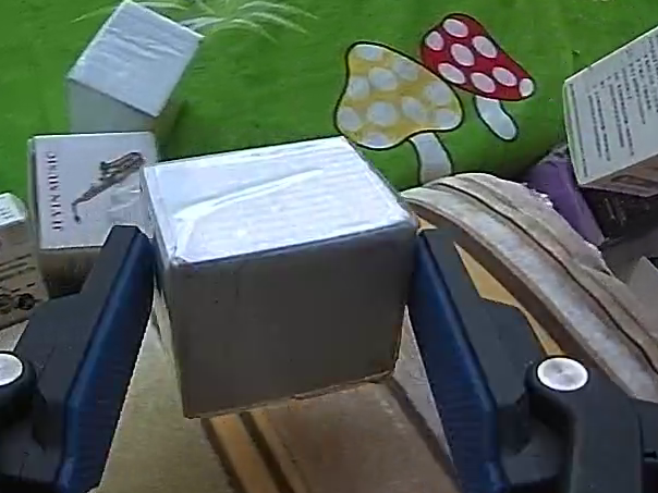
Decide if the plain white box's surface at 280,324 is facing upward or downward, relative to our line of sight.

Down.

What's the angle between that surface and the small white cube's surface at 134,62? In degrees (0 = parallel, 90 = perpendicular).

55 degrees.

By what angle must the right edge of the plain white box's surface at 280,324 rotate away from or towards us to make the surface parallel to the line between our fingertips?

Turn it towards us by 13 degrees.

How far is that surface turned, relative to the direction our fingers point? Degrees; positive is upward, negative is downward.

-7

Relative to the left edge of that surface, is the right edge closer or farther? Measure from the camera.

Farther.

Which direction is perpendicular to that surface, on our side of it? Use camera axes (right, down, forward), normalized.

[0.30, 0.59, -0.75]

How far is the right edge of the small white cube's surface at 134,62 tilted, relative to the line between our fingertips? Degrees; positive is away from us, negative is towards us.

12

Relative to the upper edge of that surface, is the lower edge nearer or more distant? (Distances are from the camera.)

Nearer.

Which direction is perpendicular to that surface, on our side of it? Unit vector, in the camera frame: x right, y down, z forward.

[0.30, -0.32, -0.90]

